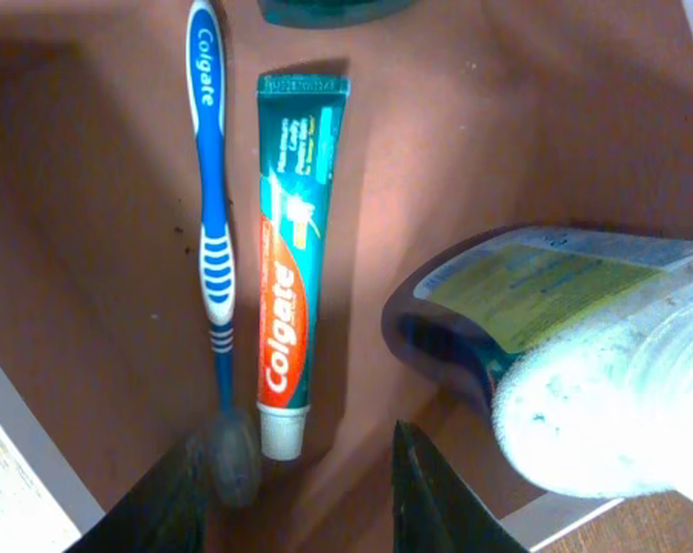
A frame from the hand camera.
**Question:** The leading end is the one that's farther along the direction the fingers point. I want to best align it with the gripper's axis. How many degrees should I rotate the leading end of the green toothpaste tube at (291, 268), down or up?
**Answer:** Turn it 68 degrees down.

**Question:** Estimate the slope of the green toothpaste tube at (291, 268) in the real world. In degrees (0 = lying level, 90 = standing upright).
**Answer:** 7 degrees.

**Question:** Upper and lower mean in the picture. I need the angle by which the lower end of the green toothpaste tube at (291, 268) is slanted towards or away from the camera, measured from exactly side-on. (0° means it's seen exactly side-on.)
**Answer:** 2 degrees away.

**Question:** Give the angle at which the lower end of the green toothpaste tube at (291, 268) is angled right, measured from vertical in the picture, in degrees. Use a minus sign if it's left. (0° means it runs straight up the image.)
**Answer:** -3

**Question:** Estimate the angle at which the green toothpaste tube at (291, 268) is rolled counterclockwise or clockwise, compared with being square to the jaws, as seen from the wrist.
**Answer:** 2 degrees clockwise.

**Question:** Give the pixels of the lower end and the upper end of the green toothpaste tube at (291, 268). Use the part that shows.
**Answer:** (282, 460) and (299, 74)

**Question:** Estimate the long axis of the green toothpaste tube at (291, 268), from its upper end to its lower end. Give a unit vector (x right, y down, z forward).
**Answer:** (-0.05, 1.00, 0.03)

